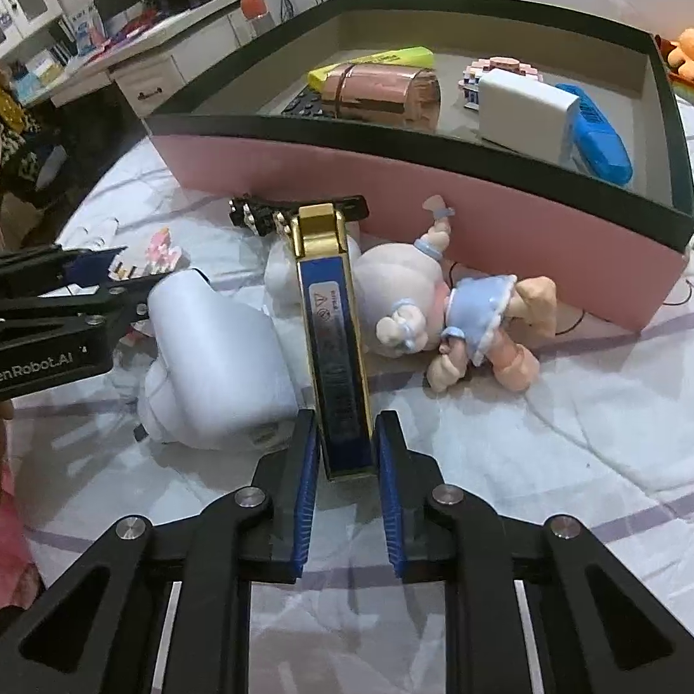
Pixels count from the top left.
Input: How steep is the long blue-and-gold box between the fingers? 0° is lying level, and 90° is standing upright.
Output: 24°
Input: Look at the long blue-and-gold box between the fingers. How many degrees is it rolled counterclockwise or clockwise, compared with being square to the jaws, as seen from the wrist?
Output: 9° counterclockwise
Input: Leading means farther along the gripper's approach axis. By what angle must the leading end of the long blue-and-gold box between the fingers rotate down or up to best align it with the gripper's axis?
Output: Turn it 68° down
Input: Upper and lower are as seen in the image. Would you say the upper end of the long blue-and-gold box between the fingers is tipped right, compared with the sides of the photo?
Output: No
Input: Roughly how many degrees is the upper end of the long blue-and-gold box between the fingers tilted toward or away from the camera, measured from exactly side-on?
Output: 6° away from the camera
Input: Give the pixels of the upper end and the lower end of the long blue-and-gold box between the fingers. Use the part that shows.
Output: (314, 202) and (353, 476)
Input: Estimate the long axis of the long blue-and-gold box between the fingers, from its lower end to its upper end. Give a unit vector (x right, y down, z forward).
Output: x=-0.14, y=-0.99, z=0.06
